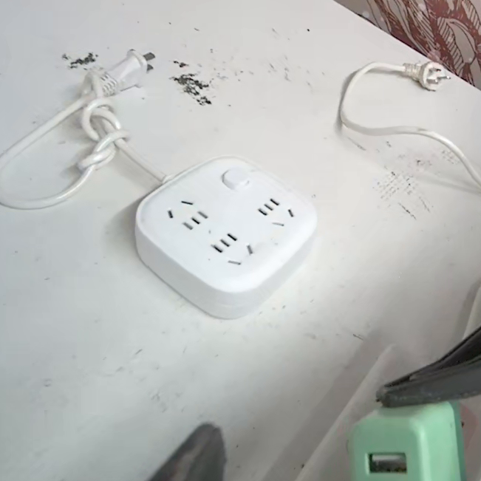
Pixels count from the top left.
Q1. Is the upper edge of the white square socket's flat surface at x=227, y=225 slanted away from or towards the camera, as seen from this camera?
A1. away

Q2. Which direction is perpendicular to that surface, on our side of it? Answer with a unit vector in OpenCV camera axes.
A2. x=0.08, y=-0.63, z=-0.77

